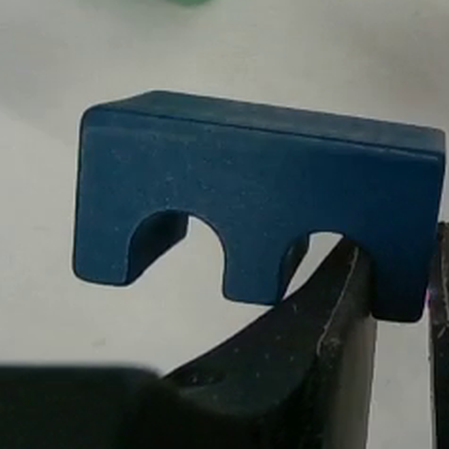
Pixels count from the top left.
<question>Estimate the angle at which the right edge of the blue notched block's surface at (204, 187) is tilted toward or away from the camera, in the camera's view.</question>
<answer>Toward the camera by 18 deg.</answer>
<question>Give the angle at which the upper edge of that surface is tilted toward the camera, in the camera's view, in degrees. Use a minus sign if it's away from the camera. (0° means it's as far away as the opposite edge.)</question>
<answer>16</answer>
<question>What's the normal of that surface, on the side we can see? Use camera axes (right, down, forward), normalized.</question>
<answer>[-0.27, 0.32, -0.91]</answer>
